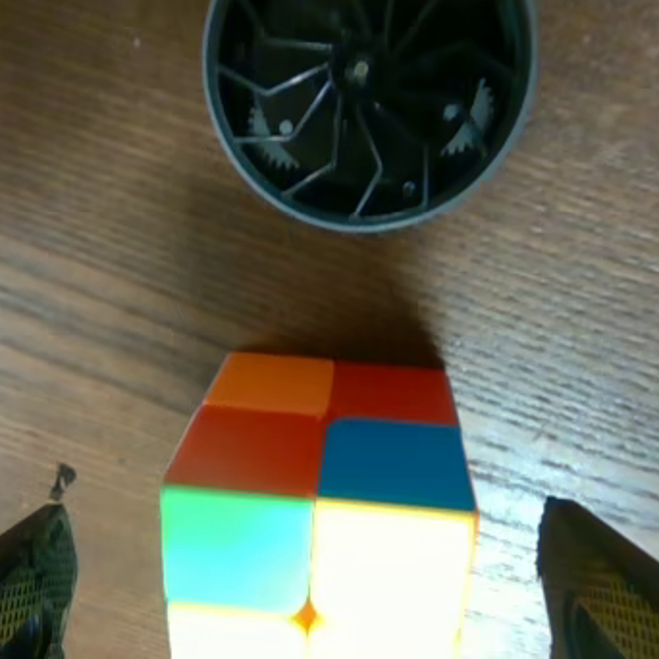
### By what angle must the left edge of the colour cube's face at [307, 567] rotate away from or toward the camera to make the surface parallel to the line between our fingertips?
Turn it 6° toward the camera

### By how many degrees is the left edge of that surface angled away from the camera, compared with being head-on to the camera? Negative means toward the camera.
6

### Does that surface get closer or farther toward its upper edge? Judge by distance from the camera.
Closer

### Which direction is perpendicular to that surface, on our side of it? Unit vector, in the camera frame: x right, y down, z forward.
(-0.04, 0.34, -0.94)

